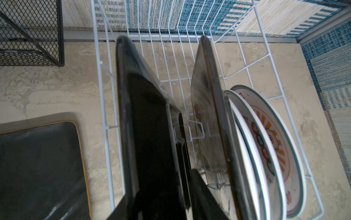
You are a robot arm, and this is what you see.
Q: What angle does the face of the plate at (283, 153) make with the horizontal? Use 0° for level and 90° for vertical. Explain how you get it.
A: Normal (right, down, forward): x=-0.98, y=0.12, z=-0.14
Up: x=0.30, y=-0.17, z=-0.94
Result: 79°
